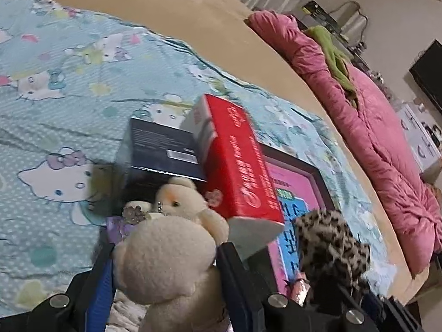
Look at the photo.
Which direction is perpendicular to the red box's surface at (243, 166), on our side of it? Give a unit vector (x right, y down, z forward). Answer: (0.53, -0.62, -0.59)
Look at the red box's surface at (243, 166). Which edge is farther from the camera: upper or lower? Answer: the upper edge
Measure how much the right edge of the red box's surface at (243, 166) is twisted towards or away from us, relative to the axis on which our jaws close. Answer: 23 degrees away from us
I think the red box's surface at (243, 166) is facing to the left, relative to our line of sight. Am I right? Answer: nope
